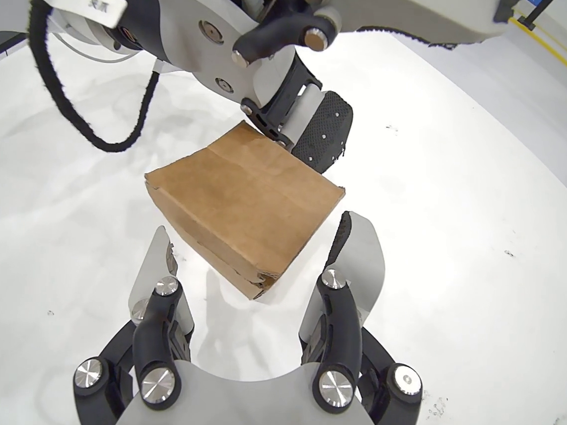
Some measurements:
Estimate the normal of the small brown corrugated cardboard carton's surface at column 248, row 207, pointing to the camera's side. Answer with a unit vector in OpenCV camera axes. (0.18, -0.58, -0.79)
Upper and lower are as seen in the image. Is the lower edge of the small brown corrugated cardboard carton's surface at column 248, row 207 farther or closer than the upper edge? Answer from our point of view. closer
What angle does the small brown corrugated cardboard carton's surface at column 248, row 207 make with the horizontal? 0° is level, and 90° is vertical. 16 degrees
